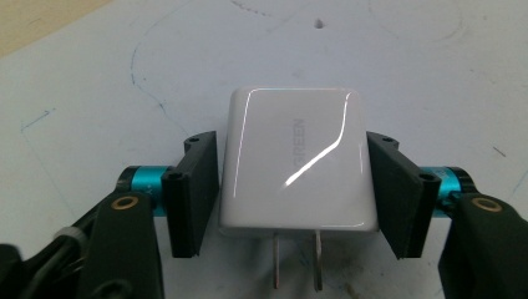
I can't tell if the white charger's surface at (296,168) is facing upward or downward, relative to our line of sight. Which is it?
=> Up.
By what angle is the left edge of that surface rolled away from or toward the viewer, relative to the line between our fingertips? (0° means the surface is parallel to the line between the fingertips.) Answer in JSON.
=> {"direction": "none", "degrees": 0}
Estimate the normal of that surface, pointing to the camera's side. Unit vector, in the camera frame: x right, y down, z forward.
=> x=-0.01, y=-0.35, z=-0.94
